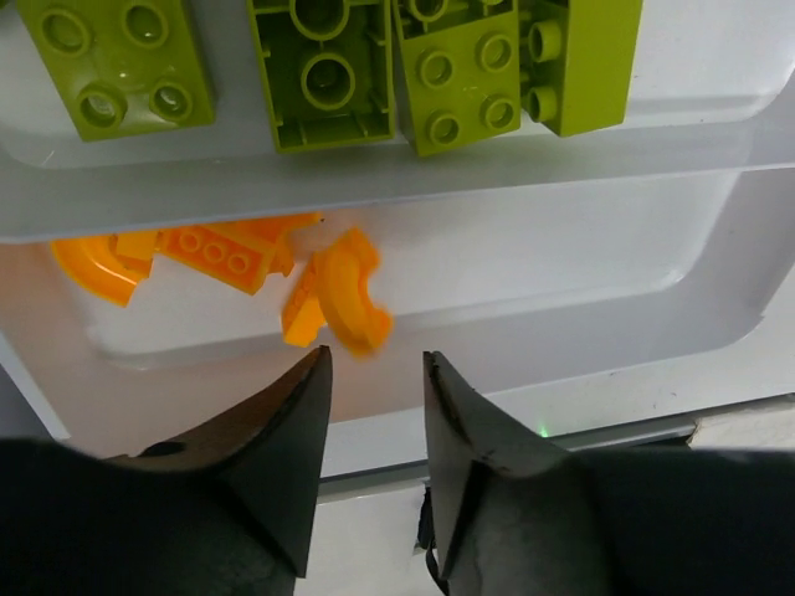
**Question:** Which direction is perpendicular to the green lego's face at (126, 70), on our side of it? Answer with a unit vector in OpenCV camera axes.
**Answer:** x=0.27, y=0.59, z=-0.76

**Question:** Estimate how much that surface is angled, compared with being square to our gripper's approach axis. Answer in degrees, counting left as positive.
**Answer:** -16

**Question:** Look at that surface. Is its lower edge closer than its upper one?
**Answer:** no

